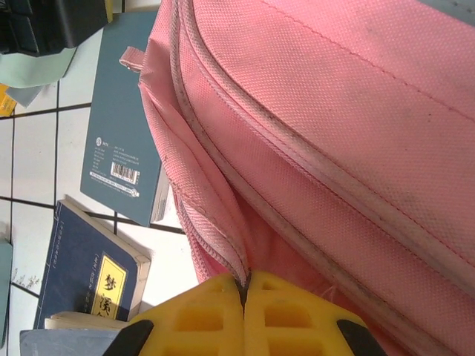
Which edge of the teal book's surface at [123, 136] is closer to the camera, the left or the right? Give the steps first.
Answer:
Normal (right, down, forward): x=-0.51, y=-0.01, z=-0.86
Result: Right
